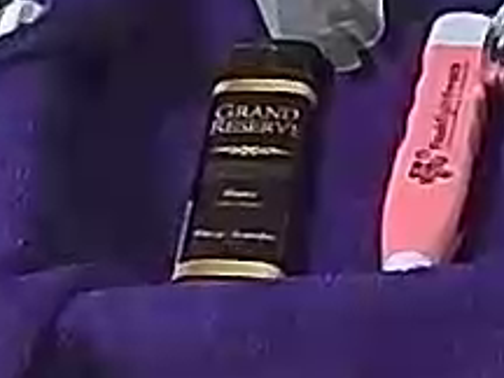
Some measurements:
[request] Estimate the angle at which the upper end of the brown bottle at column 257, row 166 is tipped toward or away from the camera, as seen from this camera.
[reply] Away from the camera by 47 deg
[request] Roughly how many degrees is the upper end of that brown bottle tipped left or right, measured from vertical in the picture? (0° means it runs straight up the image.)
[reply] Right by 12 deg
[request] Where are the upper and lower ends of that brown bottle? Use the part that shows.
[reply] column 286, row 37 and column 231, row 296
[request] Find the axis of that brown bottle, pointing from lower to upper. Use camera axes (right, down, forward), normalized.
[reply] (0.14, -0.69, 0.71)
